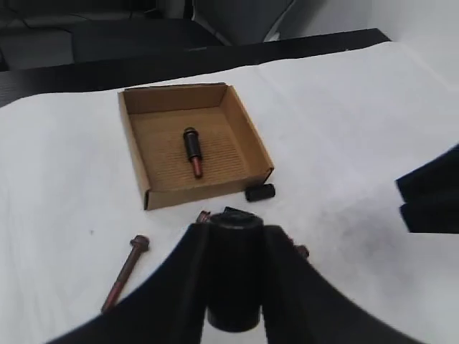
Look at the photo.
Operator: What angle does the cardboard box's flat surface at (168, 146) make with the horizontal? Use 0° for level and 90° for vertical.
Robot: 0 degrees.
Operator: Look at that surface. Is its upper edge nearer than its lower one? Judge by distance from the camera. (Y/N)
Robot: N
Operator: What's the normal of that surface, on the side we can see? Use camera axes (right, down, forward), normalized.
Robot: (0.23, -0.59, -0.77)
